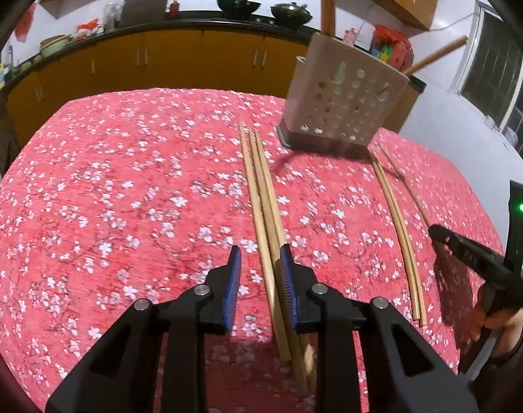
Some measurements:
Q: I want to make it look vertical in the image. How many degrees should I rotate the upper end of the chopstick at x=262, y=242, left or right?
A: turn it right by 11°
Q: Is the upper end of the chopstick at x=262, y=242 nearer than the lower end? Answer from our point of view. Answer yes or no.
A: no
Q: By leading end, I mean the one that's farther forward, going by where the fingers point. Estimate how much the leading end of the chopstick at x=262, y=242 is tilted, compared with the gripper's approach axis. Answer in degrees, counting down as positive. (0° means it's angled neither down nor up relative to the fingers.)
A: -36
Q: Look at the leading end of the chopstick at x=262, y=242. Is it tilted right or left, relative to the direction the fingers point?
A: left
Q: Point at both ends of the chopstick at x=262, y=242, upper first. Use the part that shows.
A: x=240, y=121 and x=285, y=361
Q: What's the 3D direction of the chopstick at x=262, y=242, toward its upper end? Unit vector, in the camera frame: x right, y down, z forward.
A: (-0.16, -0.79, 0.59)
